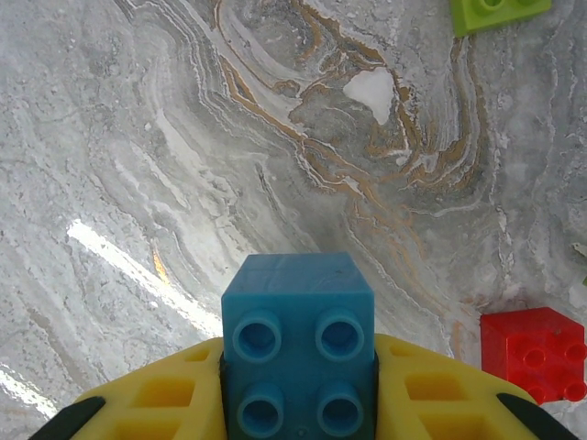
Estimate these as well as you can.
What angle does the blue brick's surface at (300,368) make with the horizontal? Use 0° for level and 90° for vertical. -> 7°
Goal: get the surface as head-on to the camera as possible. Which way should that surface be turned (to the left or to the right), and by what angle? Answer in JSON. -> {"turn": "none", "degrees": 0}
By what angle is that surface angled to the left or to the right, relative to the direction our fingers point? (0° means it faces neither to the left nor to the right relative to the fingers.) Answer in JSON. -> {"direction": "none", "degrees": 0}
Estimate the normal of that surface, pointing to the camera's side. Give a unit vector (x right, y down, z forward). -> (-0.01, 0.05, -1.00)
